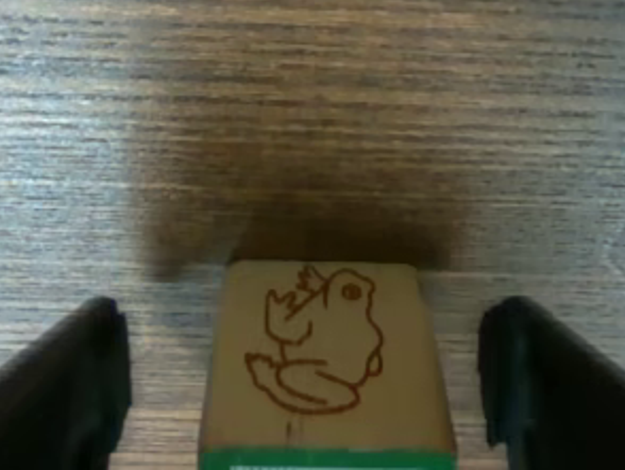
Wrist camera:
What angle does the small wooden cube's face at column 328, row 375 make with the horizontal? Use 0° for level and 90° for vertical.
88°
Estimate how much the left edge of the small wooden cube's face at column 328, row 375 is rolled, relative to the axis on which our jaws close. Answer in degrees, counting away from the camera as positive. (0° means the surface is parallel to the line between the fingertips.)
-2
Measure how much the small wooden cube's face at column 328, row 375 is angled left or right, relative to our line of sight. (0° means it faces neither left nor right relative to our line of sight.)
right by 4°
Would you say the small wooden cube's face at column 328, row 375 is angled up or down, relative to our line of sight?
up
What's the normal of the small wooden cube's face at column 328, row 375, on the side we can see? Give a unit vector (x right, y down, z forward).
x=0.03, y=-0.74, z=-0.67
